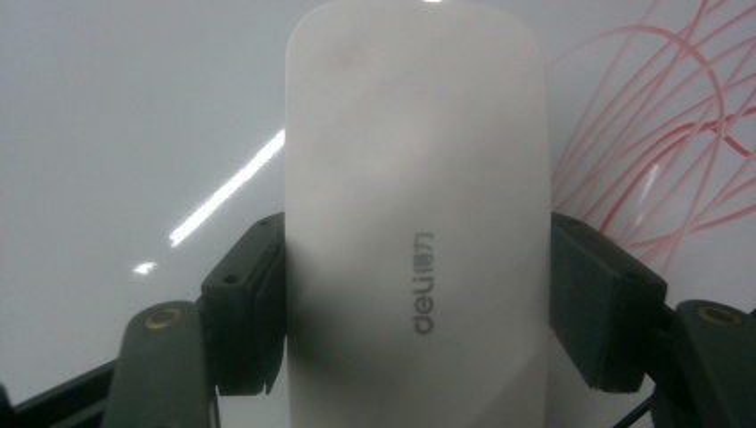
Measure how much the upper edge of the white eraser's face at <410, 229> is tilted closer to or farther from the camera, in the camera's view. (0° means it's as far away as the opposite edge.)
Closer by 2 degrees.
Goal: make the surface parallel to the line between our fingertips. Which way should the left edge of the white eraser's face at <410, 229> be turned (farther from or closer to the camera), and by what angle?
Turn it farther from the camera by 1 degree.
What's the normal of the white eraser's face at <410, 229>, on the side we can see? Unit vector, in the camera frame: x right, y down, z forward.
[0.02, 0.00, -1.00]
